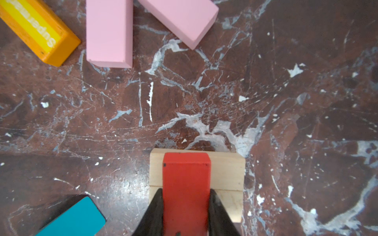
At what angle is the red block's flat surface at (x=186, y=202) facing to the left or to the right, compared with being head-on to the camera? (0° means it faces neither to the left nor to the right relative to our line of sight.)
Left by 1°.
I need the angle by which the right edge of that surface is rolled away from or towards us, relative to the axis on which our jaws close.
Towards by 2°.
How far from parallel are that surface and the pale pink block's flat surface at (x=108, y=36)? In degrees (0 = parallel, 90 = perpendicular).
6°.
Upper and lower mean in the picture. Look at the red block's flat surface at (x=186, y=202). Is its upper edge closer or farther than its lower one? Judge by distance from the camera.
Closer.
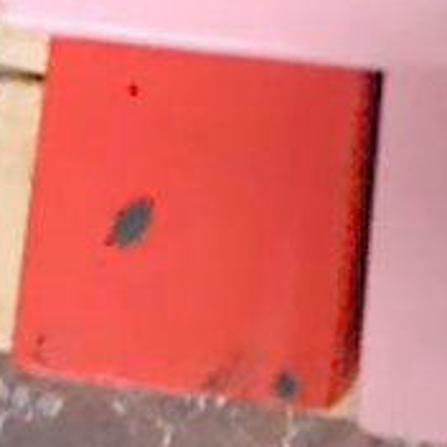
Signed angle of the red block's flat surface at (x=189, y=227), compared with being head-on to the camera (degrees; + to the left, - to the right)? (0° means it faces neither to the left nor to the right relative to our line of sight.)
15
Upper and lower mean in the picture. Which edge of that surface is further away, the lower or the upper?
Lower.
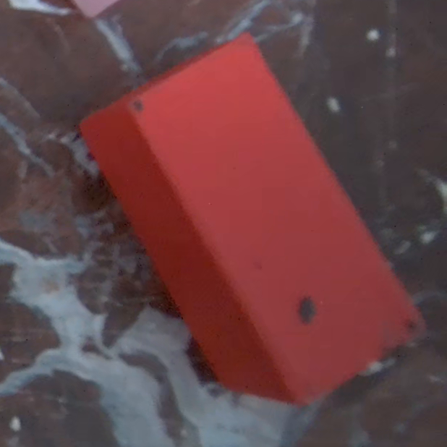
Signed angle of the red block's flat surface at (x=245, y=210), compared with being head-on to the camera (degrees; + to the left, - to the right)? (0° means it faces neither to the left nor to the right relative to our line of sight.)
-47
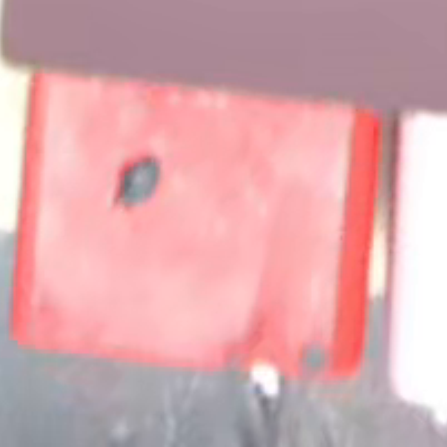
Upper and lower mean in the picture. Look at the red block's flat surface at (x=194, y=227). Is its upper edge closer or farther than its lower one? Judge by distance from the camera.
Closer.
